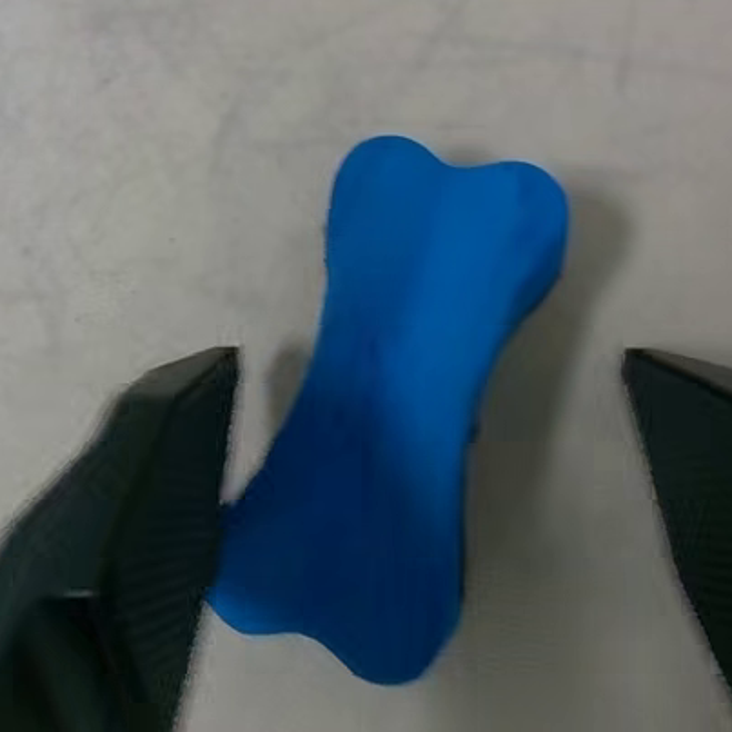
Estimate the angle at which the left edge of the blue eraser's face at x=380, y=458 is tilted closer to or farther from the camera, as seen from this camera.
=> farther by 7 degrees
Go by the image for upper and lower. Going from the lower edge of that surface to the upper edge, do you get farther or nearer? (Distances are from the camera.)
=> farther
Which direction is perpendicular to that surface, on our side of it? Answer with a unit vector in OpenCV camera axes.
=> (-0.14, -0.32, -0.94)
